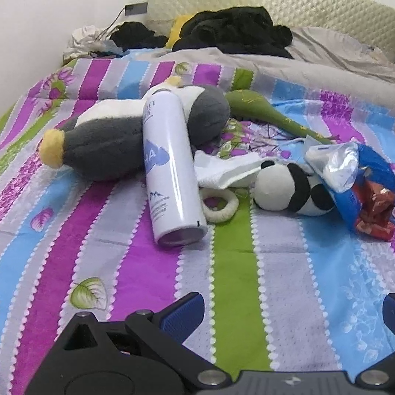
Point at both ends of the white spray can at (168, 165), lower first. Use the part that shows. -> (183, 245) and (160, 85)
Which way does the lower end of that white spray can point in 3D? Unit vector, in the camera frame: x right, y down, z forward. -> (0.21, 0.86, -0.46)
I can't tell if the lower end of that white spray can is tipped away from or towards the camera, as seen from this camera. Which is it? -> Towards
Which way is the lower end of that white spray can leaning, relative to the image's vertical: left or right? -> Right
